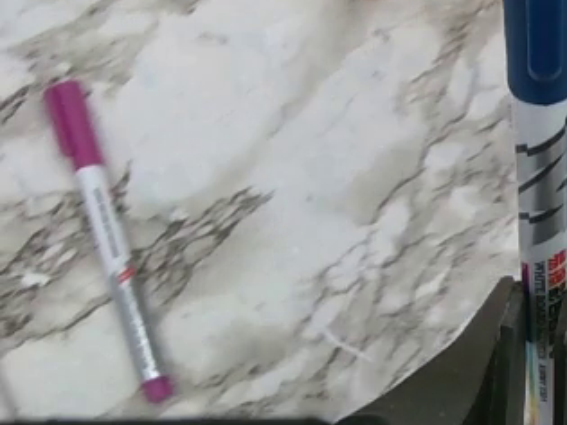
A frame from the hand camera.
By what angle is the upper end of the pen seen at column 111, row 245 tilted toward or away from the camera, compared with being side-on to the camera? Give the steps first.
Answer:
Ends: upper column 60, row 81; lower column 160, row 402
Axis, lower to upper (right, down, forward): x=-0.30, y=-0.90, z=0.30
Result: 19 deg away
